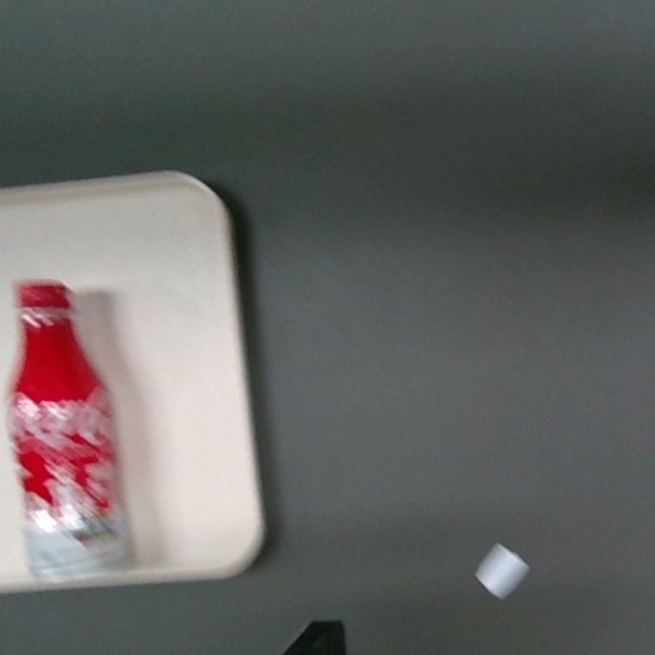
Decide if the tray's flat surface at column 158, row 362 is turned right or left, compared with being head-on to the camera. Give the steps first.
Normal (right, down, forward): x=-0.40, y=-0.05, z=-0.91
Result: Left
